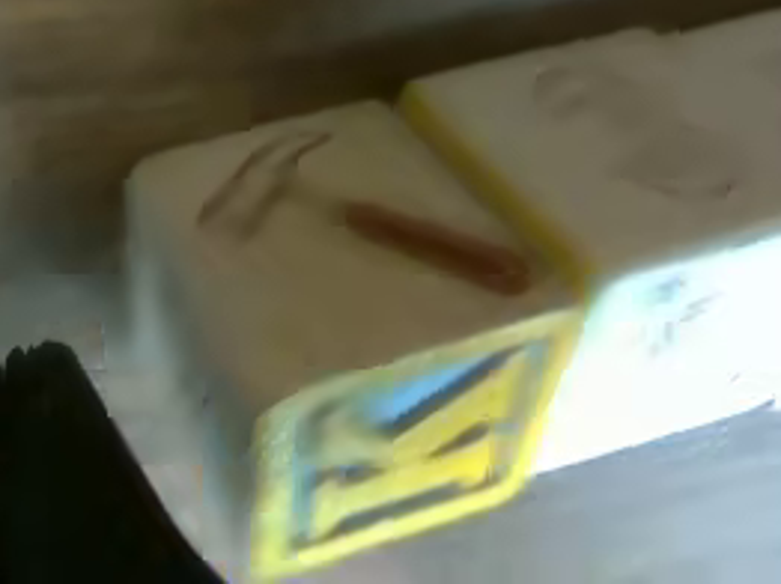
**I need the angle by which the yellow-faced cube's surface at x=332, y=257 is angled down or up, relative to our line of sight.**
37° up.

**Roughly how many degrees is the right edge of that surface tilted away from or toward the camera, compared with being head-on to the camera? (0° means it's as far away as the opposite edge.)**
11° away from the camera.

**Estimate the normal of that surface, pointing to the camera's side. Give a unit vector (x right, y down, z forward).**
(0.19, -0.57, -0.80)

